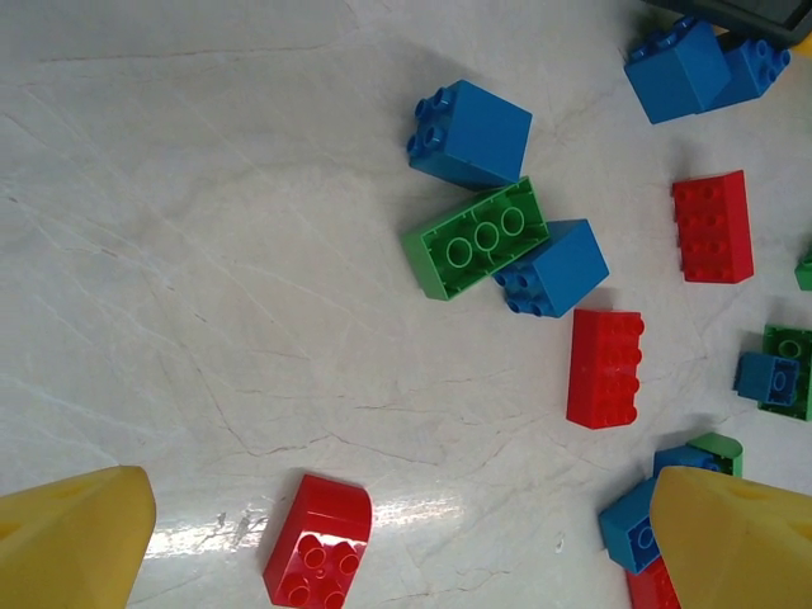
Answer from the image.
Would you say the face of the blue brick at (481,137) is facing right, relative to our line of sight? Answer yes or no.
yes
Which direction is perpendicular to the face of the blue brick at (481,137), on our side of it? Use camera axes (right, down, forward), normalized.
[0.43, 0.08, -0.90]
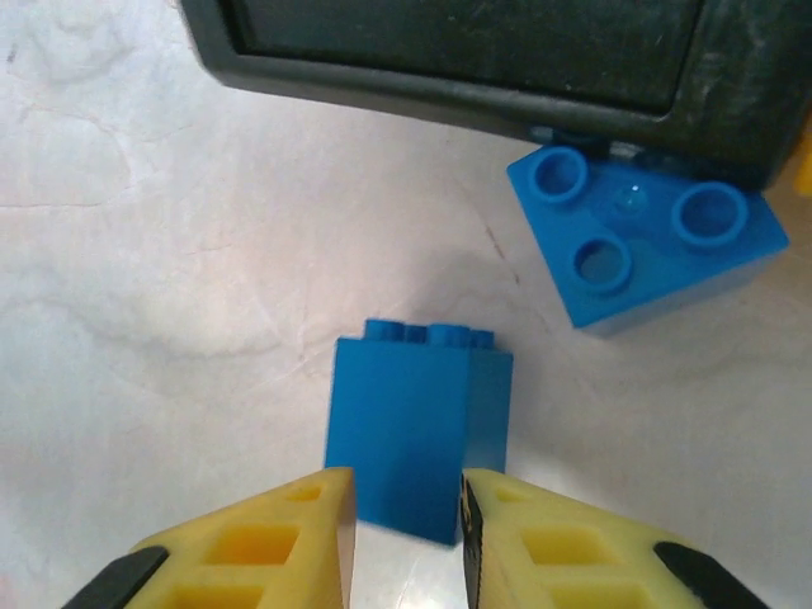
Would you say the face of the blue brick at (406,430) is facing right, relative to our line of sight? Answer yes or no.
no
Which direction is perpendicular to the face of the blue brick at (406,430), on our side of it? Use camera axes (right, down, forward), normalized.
[-0.46, -0.13, -0.88]
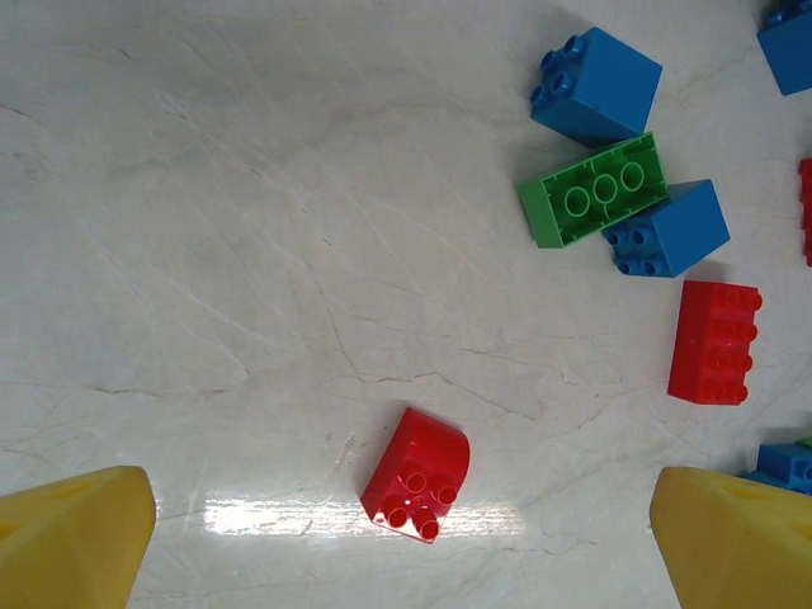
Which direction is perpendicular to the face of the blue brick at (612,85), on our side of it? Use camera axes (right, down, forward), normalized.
[0.30, 0.10, -0.95]
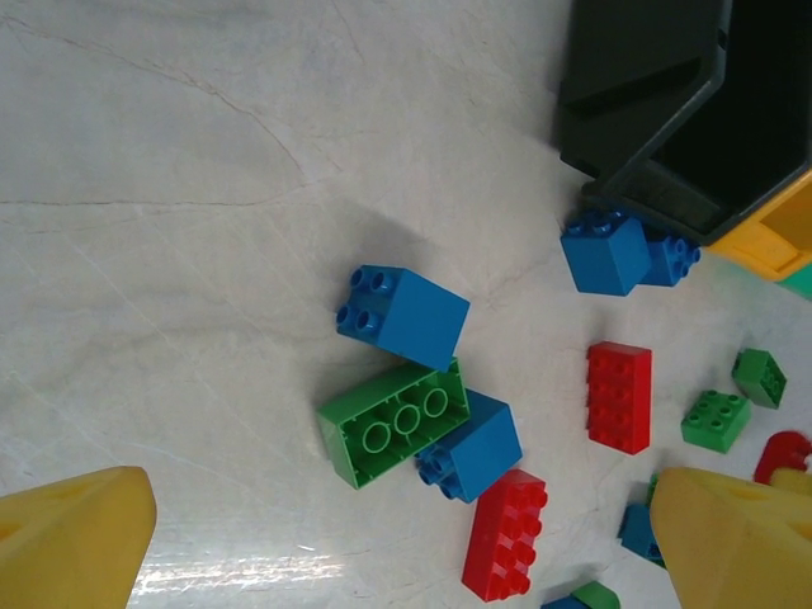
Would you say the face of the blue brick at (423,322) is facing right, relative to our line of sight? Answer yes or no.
yes
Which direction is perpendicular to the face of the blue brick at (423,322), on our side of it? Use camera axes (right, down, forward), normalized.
[0.56, 0.11, -0.82]
